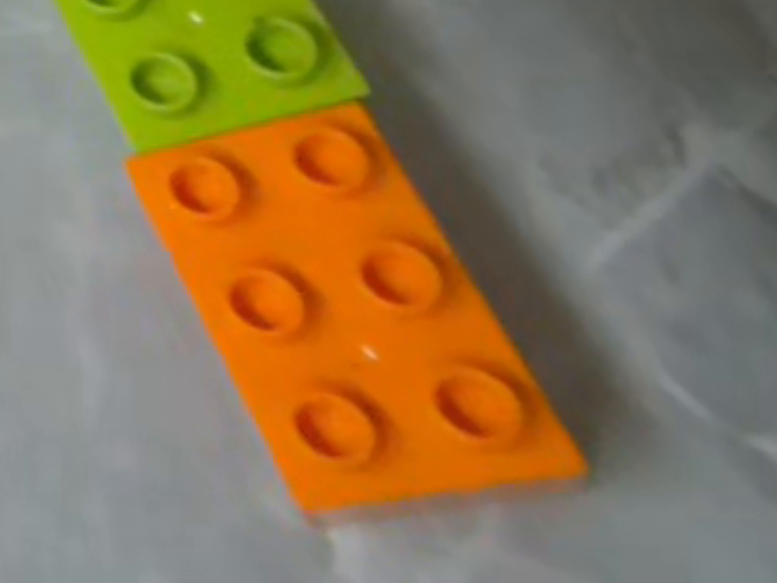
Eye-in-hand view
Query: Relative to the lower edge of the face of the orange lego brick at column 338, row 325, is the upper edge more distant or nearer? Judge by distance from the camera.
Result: more distant
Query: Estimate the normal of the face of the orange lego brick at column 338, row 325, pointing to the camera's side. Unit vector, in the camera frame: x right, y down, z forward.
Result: x=0.03, y=-0.22, z=-0.97
